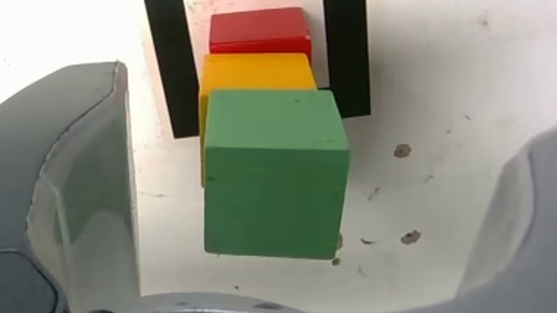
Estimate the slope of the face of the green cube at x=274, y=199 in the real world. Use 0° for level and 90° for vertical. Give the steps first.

Normal (right, down, forward): x=0.08, y=0.53, z=-0.85
Up: x=0.07, y=0.53, z=-0.85
Result: 1 degree

